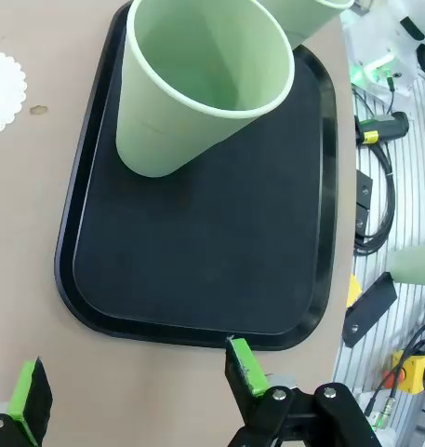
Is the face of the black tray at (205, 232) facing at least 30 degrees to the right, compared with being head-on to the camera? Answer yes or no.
no
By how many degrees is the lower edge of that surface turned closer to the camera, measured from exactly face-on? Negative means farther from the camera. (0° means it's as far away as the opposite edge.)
5
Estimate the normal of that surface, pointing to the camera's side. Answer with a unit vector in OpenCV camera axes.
[0.38, -0.10, -0.92]
